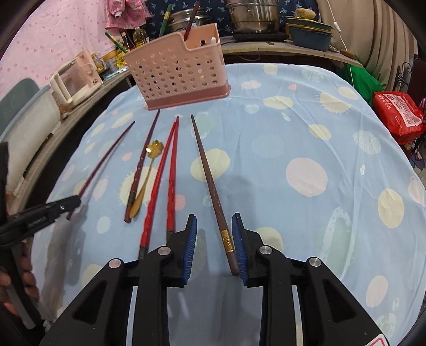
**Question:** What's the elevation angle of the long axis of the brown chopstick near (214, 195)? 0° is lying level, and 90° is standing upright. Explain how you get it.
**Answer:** Ends: lower (237, 276); upper (191, 114)
Axis, upper to lower (right, down, forward): (0.22, 0.72, -0.66)
Up: (-0.22, -0.60, -0.77)
Result: 1 degree.

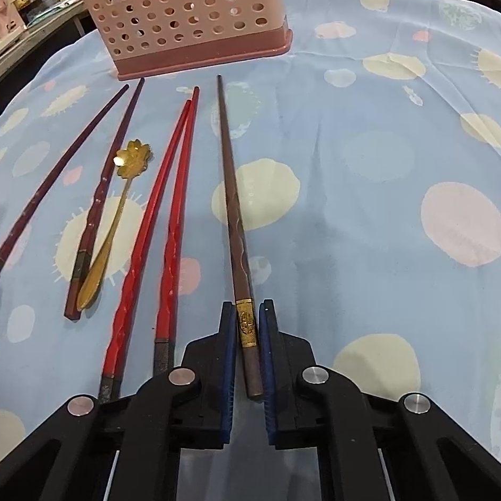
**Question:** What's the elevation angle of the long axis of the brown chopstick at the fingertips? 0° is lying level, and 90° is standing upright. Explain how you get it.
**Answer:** Ends: lower (257, 400); upper (218, 75)
Axis, upper to lower (right, down, forward): (0.12, 0.81, -0.57)
Up: (-0.20, -0.51, -0.83)
Result: 2 degrees.

